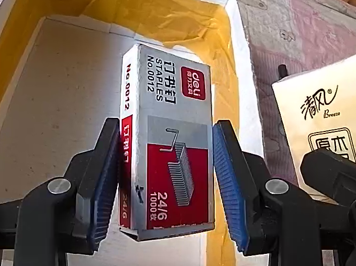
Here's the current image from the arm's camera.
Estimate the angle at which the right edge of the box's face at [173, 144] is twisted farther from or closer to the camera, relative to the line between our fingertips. Farther by 35°.
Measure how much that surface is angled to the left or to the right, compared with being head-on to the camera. Right by 37°.
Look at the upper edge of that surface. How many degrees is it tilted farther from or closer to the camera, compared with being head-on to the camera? Farther by 7°.
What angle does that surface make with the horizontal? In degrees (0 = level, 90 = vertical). 25°.
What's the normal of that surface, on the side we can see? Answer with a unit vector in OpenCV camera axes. (0.61, -0.13, -0.78)
